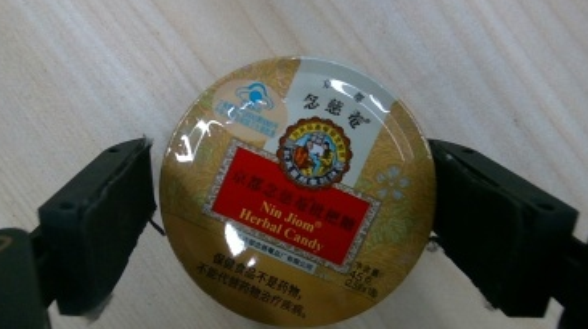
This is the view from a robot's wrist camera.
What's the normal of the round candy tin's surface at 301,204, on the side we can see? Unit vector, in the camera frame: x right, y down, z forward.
[0.10, 0.17, -0.98]
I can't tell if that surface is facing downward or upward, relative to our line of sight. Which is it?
Down
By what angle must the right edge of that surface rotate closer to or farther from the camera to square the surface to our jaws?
Turn it 1 degree farther from the camera
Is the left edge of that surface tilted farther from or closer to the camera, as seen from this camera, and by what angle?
7 degrees closer
